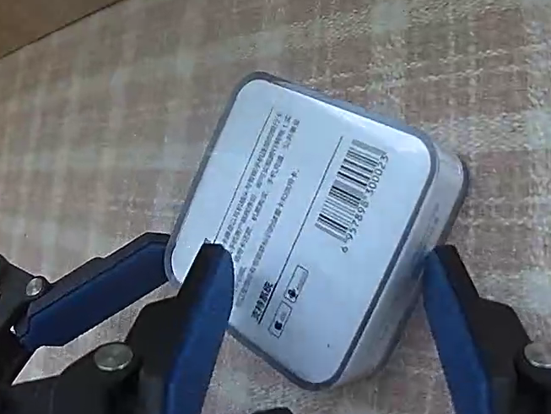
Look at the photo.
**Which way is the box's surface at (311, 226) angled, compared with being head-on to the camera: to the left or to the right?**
Left.

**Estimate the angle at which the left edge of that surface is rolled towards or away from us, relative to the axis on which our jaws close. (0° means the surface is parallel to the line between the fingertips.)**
Away by 33 deg.

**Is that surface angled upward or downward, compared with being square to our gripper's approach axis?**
Up.

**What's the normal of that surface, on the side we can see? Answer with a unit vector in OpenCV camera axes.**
[-0.62, -0.13, -0.78]

